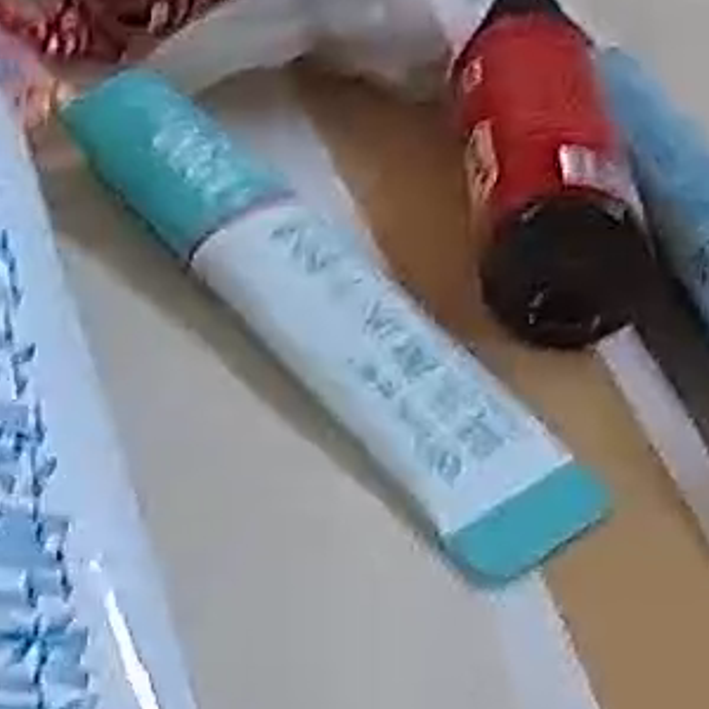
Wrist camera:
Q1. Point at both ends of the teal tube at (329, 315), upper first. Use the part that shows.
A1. (91, 74) and (555, 566)

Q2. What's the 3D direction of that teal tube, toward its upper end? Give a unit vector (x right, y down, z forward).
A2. (-0.63, -0.67, 0.39)

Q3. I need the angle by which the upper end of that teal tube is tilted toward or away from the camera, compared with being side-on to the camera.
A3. 26 deg away from the camera.

